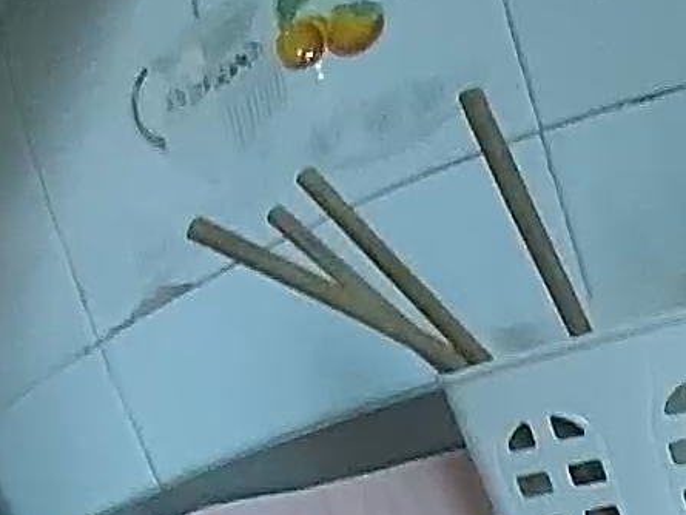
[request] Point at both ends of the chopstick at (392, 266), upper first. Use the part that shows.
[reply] (301, 170) and (484, 364)
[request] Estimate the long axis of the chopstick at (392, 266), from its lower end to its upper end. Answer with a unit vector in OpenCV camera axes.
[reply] x=-0.69, y=-0.71, z=-0.10
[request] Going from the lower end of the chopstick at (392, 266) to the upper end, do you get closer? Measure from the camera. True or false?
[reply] True
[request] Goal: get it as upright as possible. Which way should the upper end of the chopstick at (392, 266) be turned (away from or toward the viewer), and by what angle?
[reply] Turn it 7° away from the viewer
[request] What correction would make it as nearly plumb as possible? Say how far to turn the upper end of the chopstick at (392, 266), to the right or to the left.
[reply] Turn it 22° right
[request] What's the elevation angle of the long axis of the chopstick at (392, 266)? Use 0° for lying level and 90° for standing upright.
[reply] 67°
